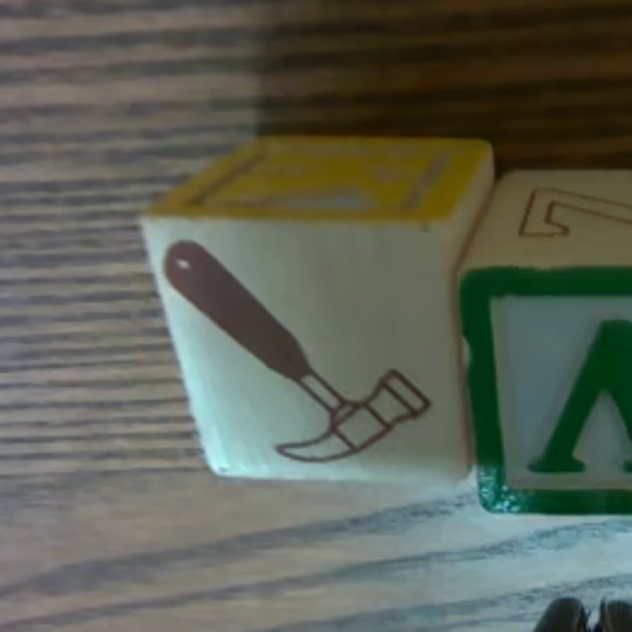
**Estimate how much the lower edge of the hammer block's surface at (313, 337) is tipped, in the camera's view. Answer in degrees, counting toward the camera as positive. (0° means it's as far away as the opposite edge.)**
-28

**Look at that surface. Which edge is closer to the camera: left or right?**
right

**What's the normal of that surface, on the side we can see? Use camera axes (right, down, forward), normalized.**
x=-0.32, y=0.43, z=-0.85

